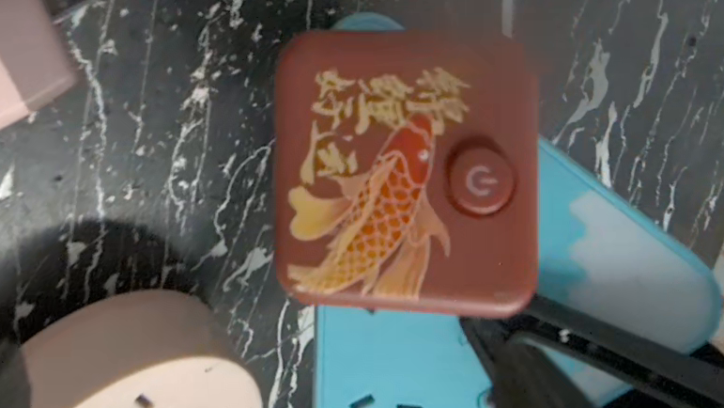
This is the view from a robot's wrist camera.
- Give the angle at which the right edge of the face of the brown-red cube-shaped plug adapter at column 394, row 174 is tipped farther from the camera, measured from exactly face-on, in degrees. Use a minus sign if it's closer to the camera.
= 10
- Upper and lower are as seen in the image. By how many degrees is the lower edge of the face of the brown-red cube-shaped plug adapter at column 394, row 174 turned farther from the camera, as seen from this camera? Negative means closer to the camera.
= 7
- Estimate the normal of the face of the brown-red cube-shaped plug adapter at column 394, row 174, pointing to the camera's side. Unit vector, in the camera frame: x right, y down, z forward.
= x=0.12, y=0.16, z=-0.98
